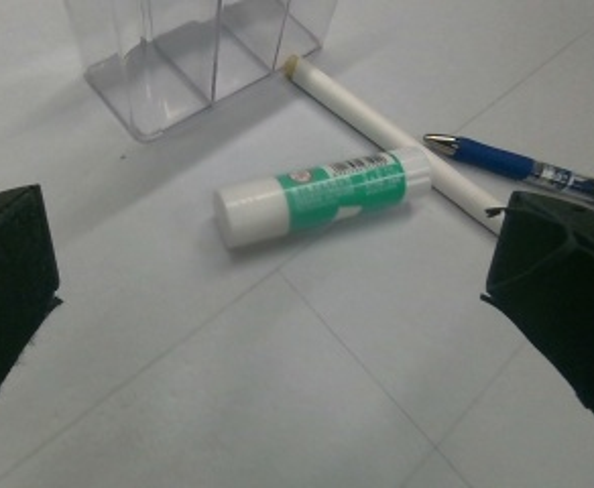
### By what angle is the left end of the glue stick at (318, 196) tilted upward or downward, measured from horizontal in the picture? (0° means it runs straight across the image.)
Down by 14 degrees.

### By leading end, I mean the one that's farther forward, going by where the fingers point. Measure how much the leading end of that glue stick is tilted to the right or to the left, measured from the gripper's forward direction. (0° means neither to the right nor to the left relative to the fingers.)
Right by 74 degrees.

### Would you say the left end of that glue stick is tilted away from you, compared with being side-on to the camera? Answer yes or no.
No.

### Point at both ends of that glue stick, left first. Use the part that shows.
(216, 222) and (430, 168)

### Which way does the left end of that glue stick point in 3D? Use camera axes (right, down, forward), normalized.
(-0.91, 0.25, -0.32)

